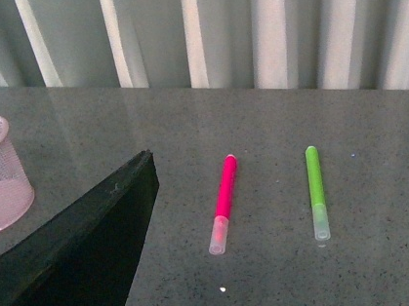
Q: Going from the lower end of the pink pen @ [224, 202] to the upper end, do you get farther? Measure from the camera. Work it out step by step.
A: Ends: upper [231, 154]; lower [216, 254]
Axis, lower to upper (right, down, forward): x=0.15, y=-0.67, z=0.73
Result: Yep
